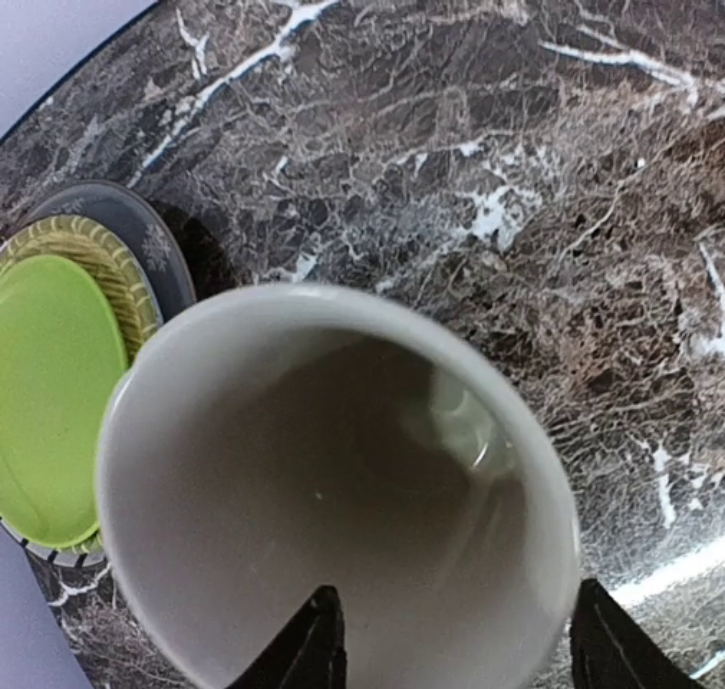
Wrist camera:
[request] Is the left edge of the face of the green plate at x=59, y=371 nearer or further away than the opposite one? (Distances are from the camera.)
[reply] further away
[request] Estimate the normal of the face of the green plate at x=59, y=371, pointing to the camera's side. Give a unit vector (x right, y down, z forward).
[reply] [-0.27, 0.00, -0.96]
